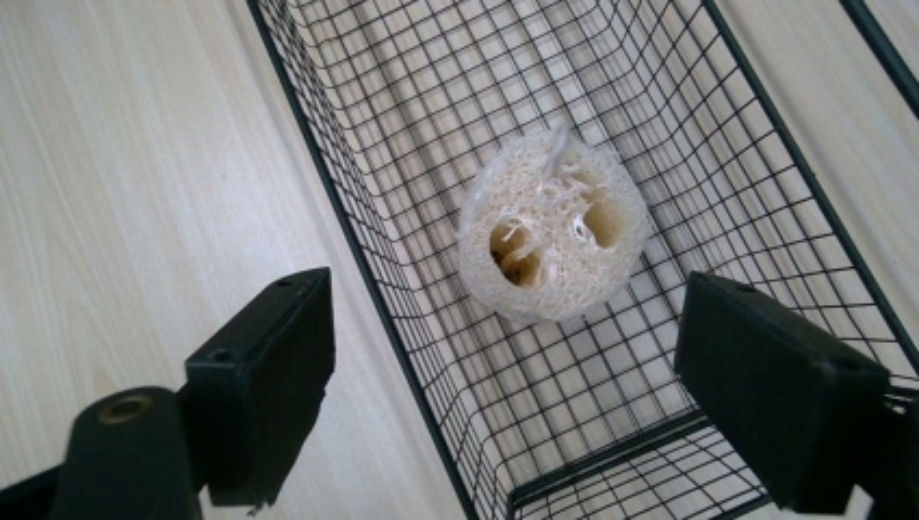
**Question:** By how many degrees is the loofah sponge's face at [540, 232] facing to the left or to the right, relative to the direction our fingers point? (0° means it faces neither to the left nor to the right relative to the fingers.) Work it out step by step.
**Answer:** Normal (right, down, forward): (0.04, 0.09, -0.99)
Fingers: (-0.01, -0.31, 0.95)
Result: to the right by 2°

